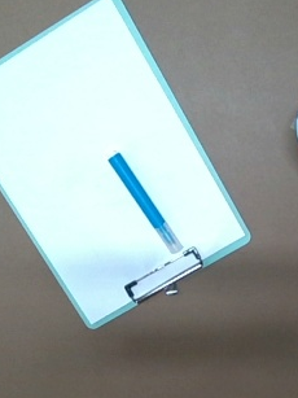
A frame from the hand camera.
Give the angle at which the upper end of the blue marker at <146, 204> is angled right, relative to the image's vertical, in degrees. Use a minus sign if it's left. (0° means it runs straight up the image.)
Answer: -34
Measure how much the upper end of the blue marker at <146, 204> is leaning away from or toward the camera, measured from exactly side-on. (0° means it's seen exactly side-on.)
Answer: Toward the camera by 8°
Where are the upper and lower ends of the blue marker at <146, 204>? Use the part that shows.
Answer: <112, 156> and <178, 252>
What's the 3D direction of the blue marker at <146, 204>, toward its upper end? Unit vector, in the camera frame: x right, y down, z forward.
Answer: [-0.56, -0.82, -0.13]
